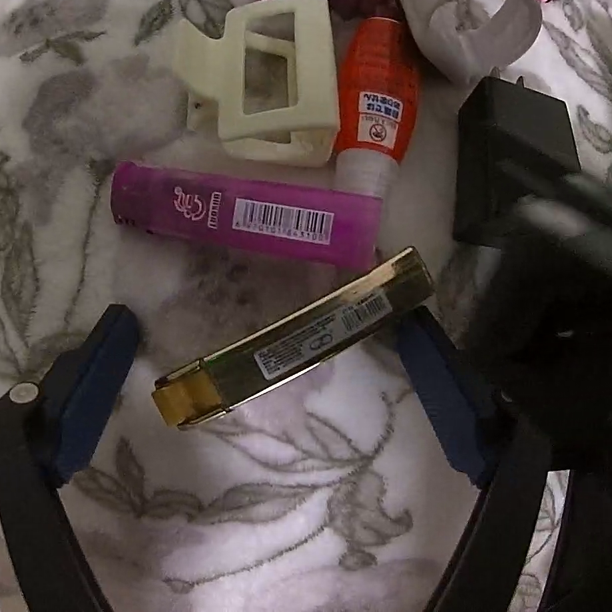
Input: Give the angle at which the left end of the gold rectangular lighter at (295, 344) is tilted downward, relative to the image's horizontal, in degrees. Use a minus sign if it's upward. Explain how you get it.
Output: Ends: left (159, 411); right (426, 266)
Result: 29
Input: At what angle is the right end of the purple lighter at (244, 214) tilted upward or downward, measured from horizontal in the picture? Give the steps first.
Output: Ends: right (379, 235); left (110, 191)
Result: 9° down
